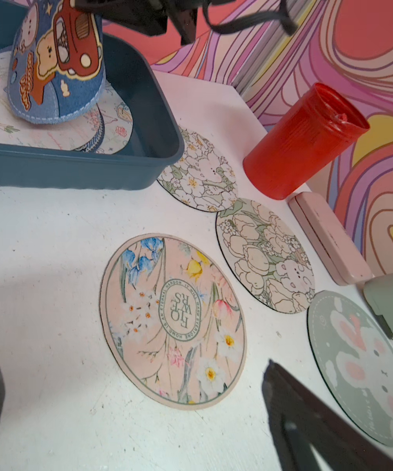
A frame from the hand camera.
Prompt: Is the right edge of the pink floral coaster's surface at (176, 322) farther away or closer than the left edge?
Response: Farther away.

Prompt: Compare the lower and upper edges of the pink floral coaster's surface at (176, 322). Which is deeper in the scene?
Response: The upper edge.

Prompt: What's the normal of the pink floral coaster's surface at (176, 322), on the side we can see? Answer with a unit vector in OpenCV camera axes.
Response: (0.55, -0.51, -0.66)

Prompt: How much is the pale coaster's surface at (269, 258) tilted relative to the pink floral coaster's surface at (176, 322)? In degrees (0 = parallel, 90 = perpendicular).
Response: 0 deg.

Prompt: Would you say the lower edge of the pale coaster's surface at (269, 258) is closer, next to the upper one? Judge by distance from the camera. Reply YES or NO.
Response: YES

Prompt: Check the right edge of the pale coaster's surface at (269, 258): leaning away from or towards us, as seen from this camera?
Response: Away from us.

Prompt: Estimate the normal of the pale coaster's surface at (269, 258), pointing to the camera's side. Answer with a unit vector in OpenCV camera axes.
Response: (0.55, -0.51, -0.66)

